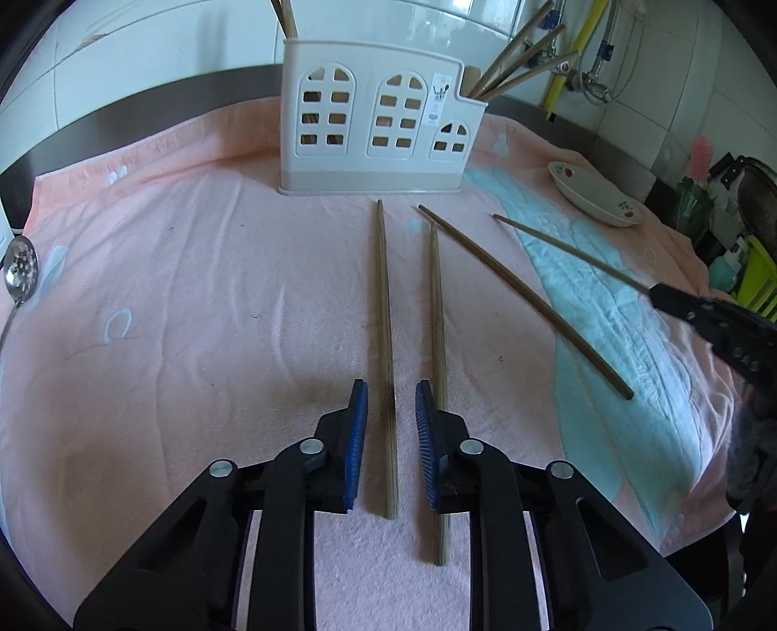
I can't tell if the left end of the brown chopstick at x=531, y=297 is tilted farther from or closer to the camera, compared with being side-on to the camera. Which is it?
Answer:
farther
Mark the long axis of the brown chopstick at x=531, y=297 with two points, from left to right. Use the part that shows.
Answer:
x=418, y=206 and x=631, y=399
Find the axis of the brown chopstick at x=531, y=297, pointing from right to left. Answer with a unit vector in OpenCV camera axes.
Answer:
[-0.62, -0.66, 0.42]
